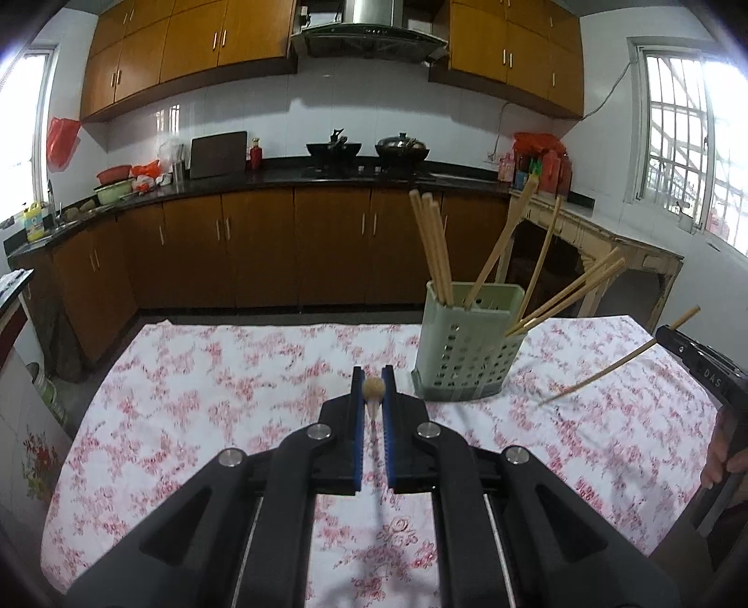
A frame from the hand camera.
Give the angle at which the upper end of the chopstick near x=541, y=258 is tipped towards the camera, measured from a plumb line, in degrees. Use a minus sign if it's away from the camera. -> -23
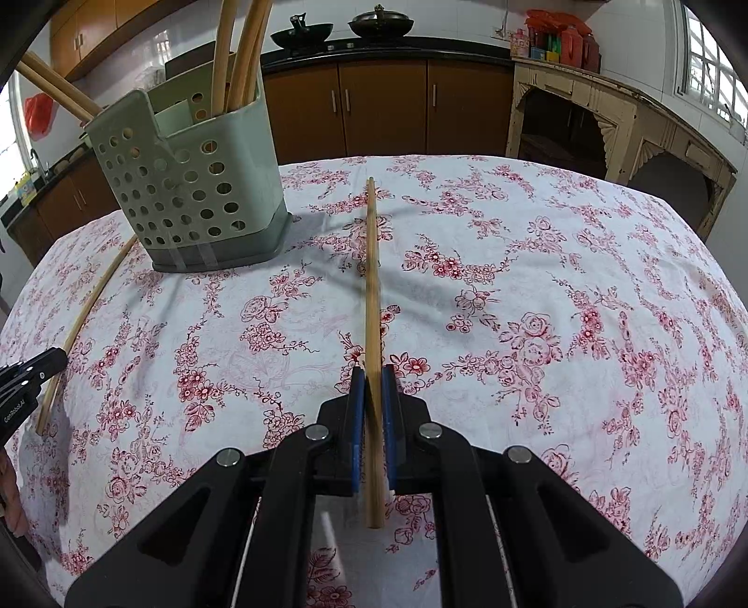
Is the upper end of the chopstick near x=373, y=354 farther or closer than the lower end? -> Farther
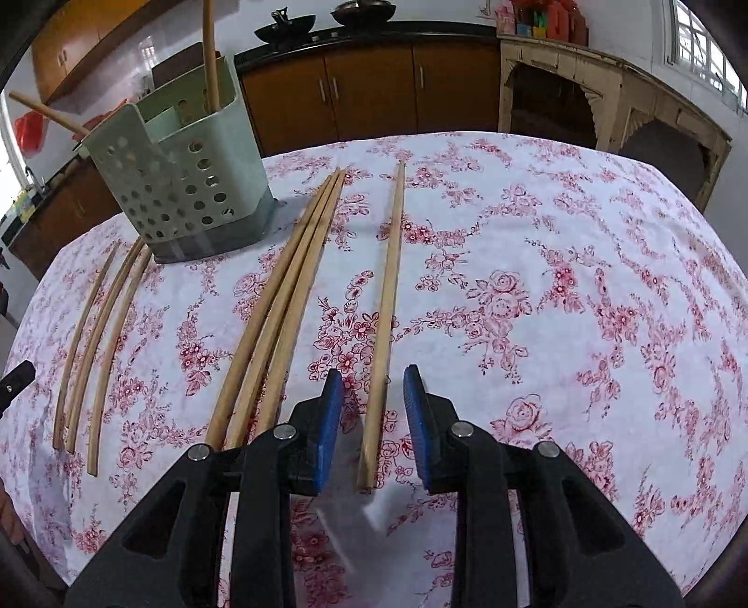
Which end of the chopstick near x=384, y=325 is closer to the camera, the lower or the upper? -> The lower end
